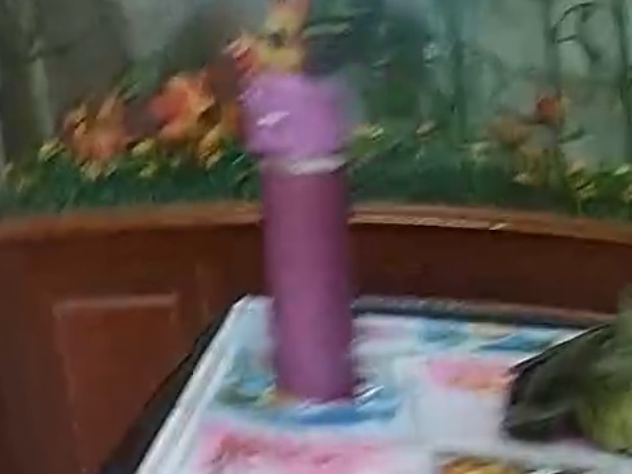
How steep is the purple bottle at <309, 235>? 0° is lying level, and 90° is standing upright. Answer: 85°
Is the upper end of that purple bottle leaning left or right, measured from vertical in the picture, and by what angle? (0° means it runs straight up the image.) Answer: 5° left
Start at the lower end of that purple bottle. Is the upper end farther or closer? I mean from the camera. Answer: closer
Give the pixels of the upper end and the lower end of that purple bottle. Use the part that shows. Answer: <289, 72> and <319, 400>
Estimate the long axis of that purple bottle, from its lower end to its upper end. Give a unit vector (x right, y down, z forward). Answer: [-0.05, -0.97, -0.22]
